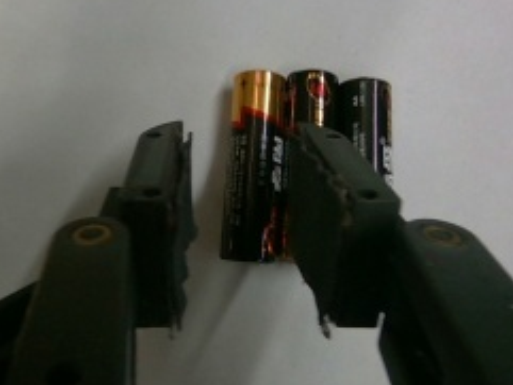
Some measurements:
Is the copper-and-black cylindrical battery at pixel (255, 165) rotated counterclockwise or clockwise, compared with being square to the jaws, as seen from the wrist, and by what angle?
clockwise by 5°

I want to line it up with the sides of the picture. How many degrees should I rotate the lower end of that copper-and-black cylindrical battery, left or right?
turn it right by 4°

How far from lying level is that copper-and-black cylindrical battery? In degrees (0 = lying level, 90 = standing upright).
7°

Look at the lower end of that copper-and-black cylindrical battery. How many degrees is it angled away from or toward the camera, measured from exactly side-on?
toward by 4°

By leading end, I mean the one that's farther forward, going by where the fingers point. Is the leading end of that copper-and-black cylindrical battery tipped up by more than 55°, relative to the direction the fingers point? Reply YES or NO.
YES

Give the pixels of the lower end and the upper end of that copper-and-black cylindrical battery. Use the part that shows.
(248, 261) and (262, 70)

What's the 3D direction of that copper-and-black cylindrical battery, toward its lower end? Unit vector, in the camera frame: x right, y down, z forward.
(-0.08, 1.00, 0.00)

